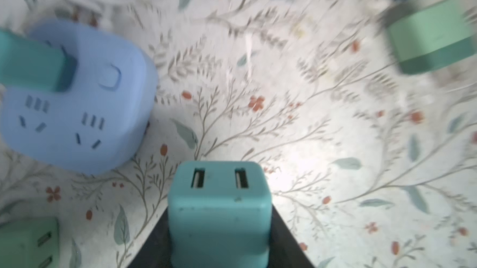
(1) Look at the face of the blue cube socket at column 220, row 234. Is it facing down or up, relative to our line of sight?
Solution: down
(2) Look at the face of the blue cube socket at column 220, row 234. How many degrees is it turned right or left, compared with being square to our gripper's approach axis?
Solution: left by 1 deg
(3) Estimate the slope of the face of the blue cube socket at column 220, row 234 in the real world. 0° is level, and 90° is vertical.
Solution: 15 deg
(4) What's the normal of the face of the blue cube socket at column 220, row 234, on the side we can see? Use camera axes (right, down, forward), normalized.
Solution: x=0.09, y=0.36, z=-0.93
